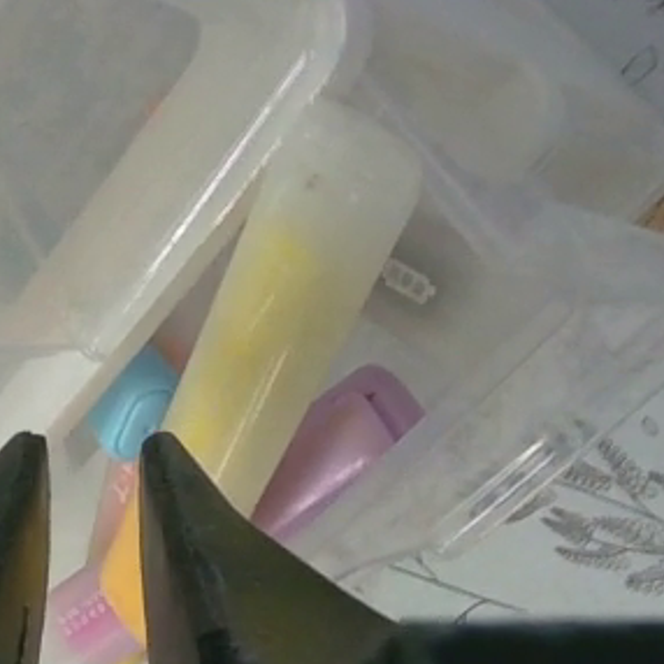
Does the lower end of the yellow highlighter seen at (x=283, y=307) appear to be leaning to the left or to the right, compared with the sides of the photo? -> To the left.
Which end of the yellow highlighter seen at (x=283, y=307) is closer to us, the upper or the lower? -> The upper end.
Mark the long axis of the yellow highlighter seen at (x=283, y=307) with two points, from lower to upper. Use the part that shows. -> (x=197, y=490) and (x=371, y=117)
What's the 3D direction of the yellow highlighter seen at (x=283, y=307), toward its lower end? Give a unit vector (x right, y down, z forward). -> [-0.39, 0.79, 0.47]
